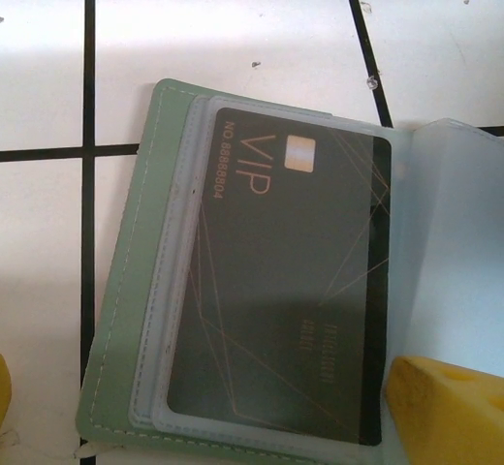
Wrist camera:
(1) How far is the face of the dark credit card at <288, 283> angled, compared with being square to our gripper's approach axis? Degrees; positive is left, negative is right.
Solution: -5
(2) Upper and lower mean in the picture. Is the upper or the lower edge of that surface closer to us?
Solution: Lower.
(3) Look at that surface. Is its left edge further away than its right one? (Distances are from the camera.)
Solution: No.
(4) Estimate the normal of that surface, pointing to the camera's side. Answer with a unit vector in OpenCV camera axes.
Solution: x=0.20, y=-0.29, z=-0.93
